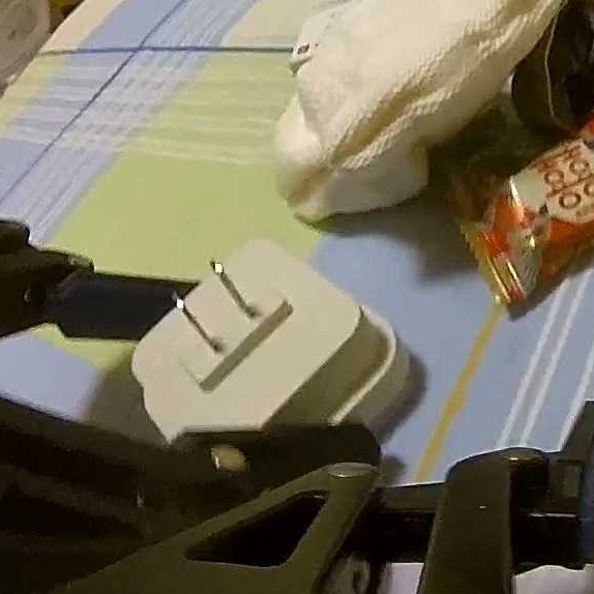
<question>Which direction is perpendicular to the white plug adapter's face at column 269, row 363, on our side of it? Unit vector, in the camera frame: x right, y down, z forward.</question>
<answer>(-0.37, -0.65, -0.67)</answer>
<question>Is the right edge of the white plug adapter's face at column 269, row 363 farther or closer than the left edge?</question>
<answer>Closer.</answer>
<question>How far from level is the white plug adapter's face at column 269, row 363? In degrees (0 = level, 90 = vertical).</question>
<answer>5 degrees.</answer>
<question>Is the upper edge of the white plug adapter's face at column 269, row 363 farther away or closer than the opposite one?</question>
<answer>Farther away.</answer>
